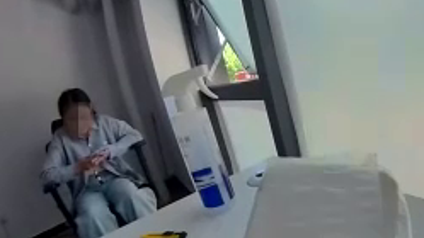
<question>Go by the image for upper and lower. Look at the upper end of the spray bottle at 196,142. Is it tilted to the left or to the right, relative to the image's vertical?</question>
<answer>To the left</answer>
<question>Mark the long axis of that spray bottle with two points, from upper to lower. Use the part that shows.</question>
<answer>174,71 and 222,209</answer>
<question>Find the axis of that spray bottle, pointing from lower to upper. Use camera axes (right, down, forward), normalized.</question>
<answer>x=-0.30, y=-0.95, z=-0.04</answer>
